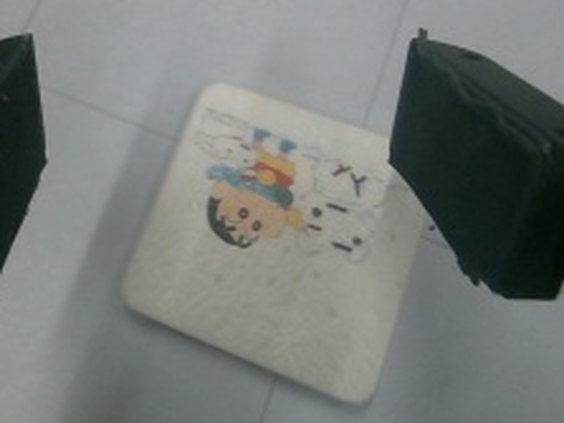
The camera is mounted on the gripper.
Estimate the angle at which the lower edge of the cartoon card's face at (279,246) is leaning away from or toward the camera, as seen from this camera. toward the camera by 4°
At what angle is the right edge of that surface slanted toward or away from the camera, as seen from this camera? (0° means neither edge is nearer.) away from the camera by 4°
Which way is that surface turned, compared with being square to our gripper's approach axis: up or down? up
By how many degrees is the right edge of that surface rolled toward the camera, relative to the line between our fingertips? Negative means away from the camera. 6
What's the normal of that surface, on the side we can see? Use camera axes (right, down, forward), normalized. (0.08, -0.14, -0.99)
